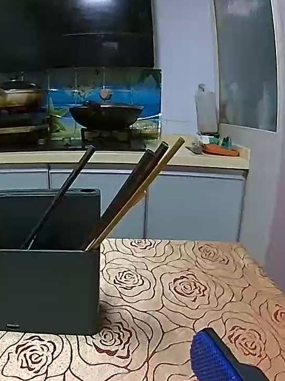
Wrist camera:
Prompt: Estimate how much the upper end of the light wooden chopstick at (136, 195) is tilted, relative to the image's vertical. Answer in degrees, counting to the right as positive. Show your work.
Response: Ends: upper (182, 138); lower (89, 251)
Result: 40

